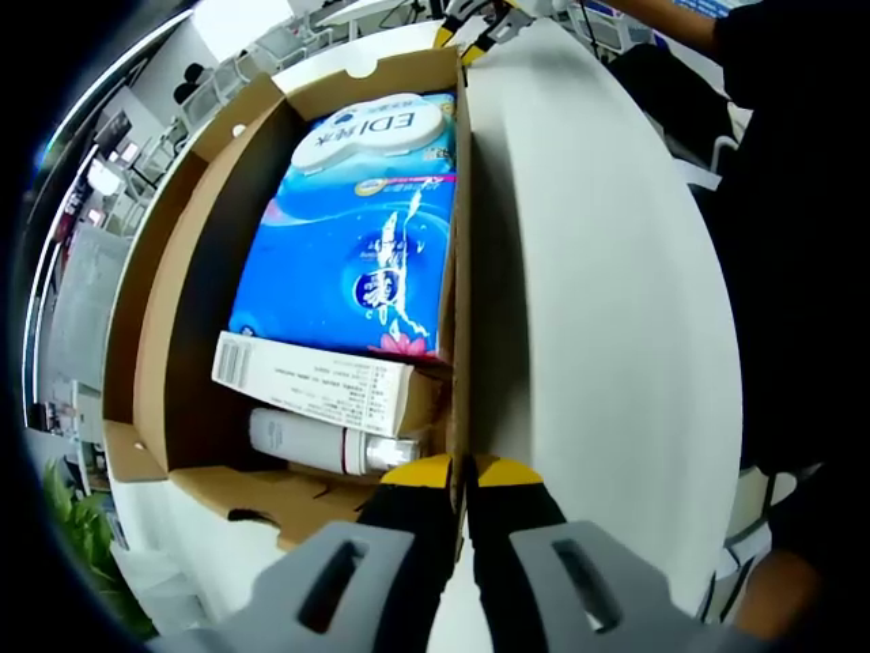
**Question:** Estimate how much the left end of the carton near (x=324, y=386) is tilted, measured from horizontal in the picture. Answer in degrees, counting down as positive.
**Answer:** -14

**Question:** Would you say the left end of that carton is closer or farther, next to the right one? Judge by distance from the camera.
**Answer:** farther

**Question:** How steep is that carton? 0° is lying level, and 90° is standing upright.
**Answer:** 1°

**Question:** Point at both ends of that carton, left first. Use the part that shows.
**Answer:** (x=214, y=354) and (x=438, y=409)

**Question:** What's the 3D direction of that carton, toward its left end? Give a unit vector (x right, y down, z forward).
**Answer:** x=-0.97, y=-0.11, z=0.22

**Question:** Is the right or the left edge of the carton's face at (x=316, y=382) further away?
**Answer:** left

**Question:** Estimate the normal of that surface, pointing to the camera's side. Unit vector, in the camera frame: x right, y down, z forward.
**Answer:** x=-0.20, y=-0.26, z=-0.95

